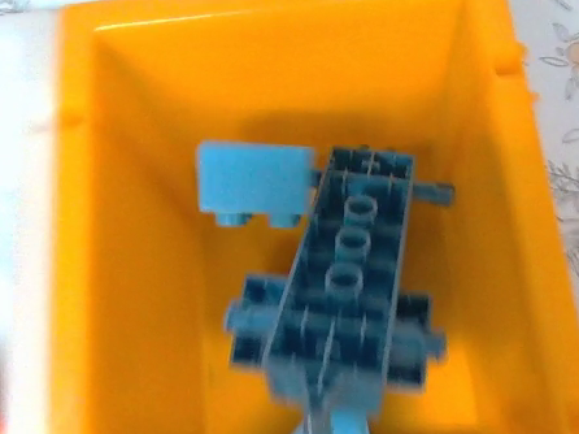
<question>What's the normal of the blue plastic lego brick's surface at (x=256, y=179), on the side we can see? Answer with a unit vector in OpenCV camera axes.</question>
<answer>[-0.08, -0.18, -0.98]</answer>
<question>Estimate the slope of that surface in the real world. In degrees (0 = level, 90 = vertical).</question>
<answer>13 degrees</answer>
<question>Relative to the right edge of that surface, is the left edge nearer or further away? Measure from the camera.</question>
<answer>Further away</answer>
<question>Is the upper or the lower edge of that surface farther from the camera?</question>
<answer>Upper</answer>
